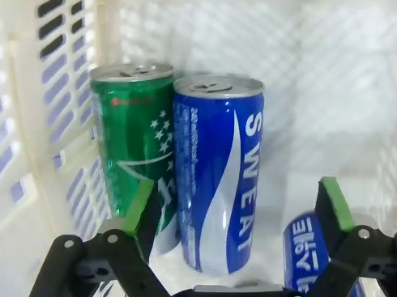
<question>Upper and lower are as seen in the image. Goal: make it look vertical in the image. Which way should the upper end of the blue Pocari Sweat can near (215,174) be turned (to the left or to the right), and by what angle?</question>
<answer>turn it to the left by 1 degree</answer>
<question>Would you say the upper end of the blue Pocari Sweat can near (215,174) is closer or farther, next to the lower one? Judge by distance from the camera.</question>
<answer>closer</answer>
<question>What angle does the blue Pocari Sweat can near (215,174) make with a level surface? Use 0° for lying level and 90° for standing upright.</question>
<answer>2 degrees</answer>
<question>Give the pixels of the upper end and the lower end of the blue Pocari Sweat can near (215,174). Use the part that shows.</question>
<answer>(217,74) and (214,274)</answer>
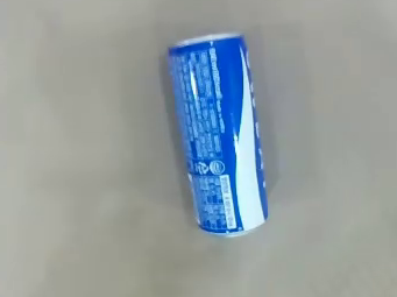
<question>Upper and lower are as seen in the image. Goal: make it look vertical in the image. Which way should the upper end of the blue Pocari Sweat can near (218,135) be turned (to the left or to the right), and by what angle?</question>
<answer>turn it to the right by 7 degrees</answer>
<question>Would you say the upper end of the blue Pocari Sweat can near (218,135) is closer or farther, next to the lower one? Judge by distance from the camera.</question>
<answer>closer</answer>
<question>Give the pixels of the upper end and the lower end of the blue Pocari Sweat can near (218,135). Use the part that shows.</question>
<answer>(206,35) and (231,235)</answer>
